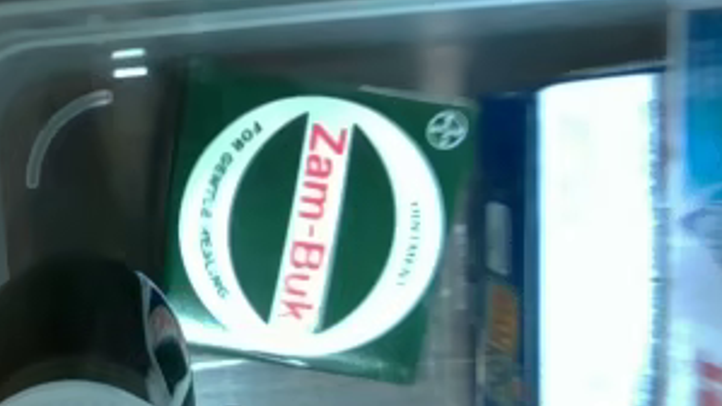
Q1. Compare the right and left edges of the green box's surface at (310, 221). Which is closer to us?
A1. left

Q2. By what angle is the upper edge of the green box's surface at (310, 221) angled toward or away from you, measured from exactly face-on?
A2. toward by 6 degrees

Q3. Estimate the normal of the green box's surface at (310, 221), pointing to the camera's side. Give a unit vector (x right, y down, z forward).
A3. x=0.35, y=0.07, z=-0.93

